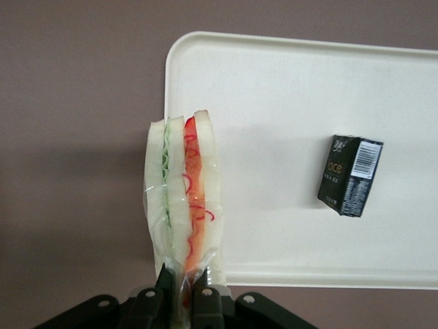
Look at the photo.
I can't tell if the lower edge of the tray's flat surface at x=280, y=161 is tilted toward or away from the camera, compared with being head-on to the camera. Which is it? away from the camera
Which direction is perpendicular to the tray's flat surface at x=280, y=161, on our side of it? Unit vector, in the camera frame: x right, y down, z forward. x=0.04, y=0.16, z=-0.99
